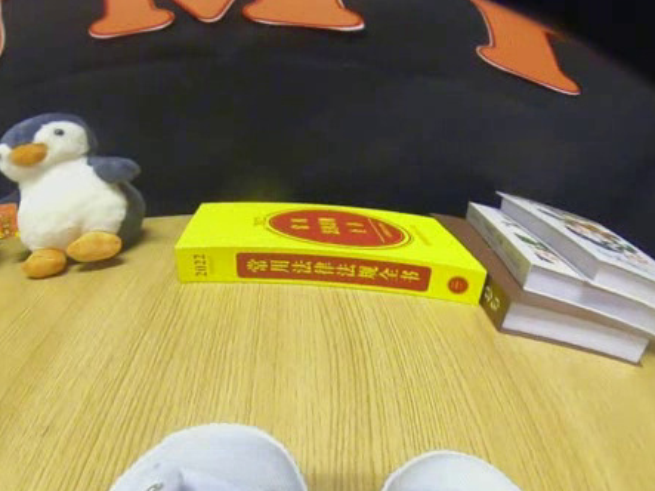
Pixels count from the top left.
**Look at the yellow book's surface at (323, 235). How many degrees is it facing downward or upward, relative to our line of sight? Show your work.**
Normal (right, down, forward): x=0.08, y=-0.94, z=-0.34
Result: 71° upward

